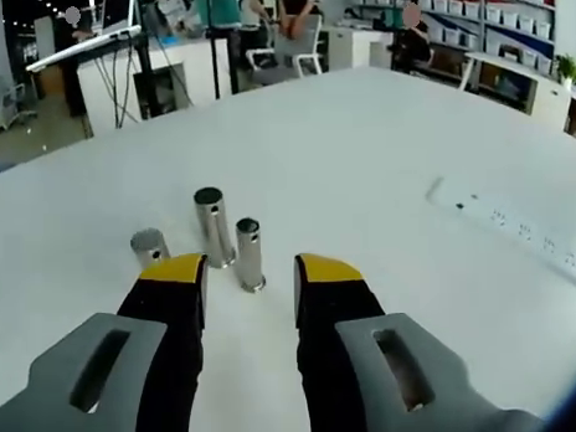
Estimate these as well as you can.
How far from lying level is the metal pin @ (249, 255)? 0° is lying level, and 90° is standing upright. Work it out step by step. Ends: lower (252, 292); upper (247, 217)
Axis, upper to lower (right, down, forward): x=-0.03, y=0.76, z=0.64
Up: x=0.04, y=-0.74, z=-0.67
Result: 88°
